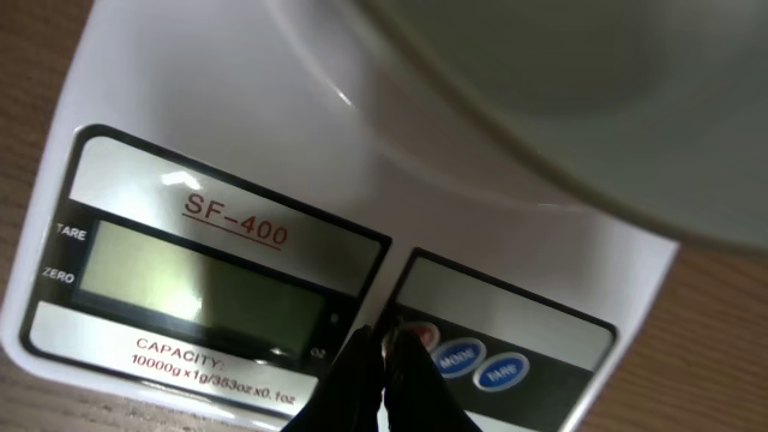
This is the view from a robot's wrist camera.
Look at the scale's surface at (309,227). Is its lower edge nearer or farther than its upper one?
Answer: Farther.
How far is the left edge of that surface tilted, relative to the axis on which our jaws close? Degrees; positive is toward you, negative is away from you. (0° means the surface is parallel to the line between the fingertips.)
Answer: 10
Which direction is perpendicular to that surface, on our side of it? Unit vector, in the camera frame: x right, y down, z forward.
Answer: (0.16, 0.25, -0.96)
